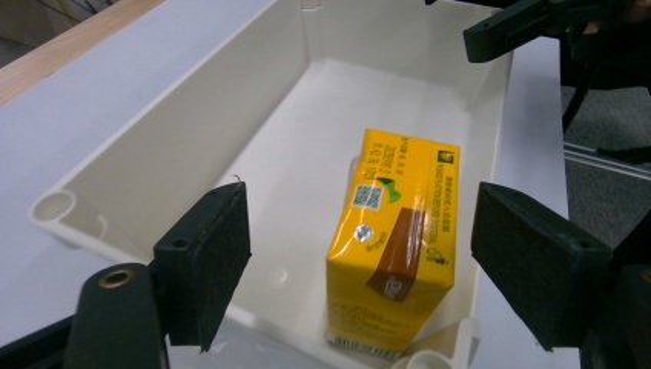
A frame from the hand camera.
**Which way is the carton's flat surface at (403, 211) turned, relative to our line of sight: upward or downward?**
up

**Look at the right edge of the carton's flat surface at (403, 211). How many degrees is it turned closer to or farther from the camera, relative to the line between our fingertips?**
0°

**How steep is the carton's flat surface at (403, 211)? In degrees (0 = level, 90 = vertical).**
3°

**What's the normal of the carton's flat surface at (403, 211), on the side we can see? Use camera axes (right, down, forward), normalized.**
x=0.00, y=-0.57, z=-0.82

